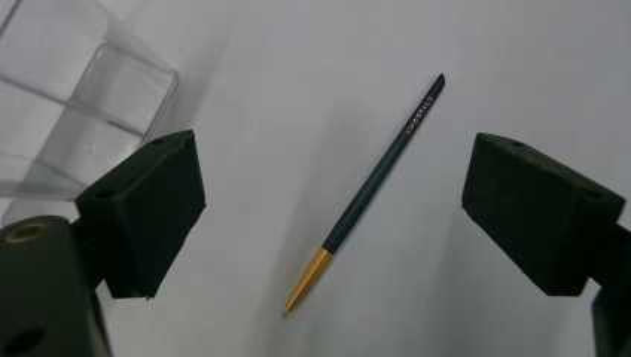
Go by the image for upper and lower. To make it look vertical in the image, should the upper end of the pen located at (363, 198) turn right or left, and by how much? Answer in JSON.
{"turn": "left", "degrees": 34}

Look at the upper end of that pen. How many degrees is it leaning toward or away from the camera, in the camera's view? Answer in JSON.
{"direction": "away", "degrees": 7}

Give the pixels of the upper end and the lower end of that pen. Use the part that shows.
(444, 76) and (283, 316)

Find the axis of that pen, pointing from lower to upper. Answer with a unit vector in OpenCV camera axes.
[0.56, -0.82, 0.07]

